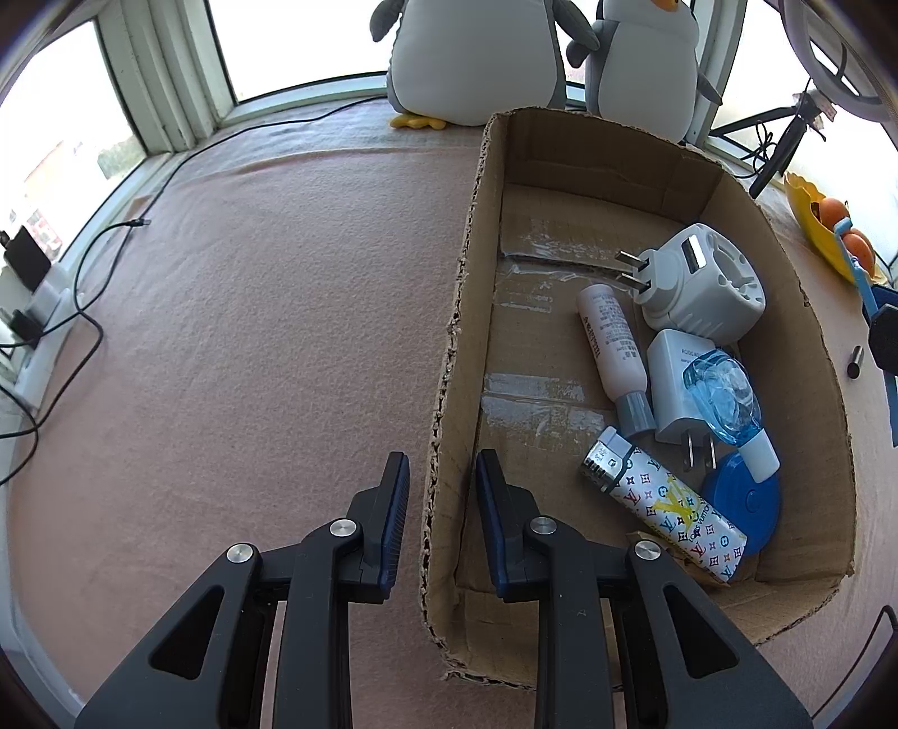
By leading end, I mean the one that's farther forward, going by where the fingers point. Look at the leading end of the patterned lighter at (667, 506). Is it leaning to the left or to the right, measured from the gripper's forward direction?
To the left.

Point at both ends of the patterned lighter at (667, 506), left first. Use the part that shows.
(593, 445) and (738, 568)

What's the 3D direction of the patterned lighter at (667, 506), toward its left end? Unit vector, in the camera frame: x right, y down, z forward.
(-0.66, -0.54, 0.52)

